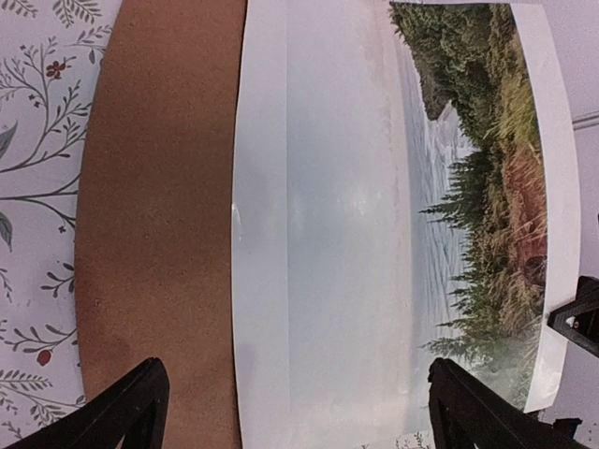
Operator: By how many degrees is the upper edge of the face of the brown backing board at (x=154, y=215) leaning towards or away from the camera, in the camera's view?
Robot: 6° away
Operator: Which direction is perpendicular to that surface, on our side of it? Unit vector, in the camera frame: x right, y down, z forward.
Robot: [0.52, -0.08, -0.85]
